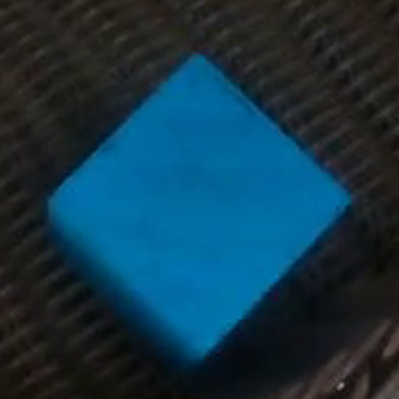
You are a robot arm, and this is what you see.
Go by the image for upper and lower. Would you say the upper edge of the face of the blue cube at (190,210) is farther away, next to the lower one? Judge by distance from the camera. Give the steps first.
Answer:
Normal (right, down, forward): [0.07, -0.24, -0.97]
Result: yes
